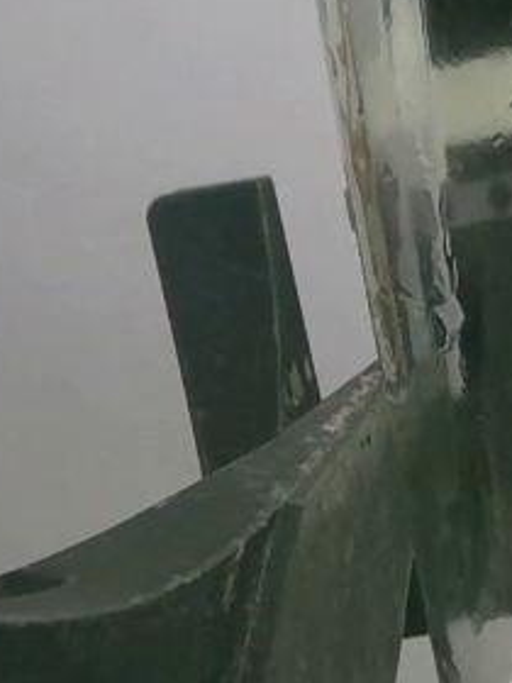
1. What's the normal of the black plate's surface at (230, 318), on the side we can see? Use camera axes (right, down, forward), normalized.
(-0.32, -0.11, -0.94)
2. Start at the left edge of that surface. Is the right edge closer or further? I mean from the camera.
Closer
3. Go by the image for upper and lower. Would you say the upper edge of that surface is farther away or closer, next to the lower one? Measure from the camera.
Farther away
